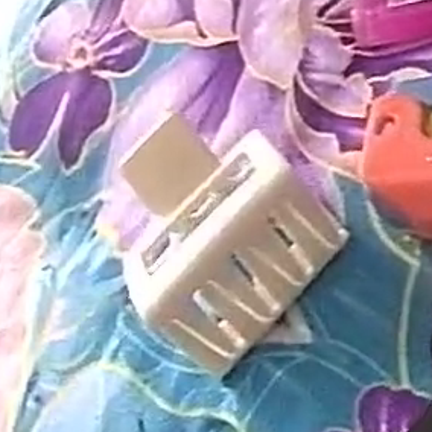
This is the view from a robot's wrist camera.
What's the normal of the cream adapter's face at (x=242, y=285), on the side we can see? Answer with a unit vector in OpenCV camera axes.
[0.41, 0.51, -0.76]

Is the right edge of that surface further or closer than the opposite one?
Further.

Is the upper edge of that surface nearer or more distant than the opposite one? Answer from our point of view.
Nearer.

